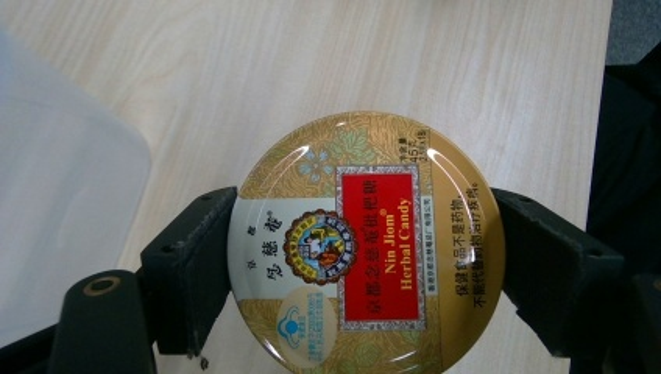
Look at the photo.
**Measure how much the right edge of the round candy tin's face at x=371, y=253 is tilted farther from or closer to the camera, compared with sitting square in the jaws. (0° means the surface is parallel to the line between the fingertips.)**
Closer to the camera by 1 degree

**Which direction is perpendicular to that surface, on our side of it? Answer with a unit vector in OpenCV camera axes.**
(-0.02, -0.10, -1.00)

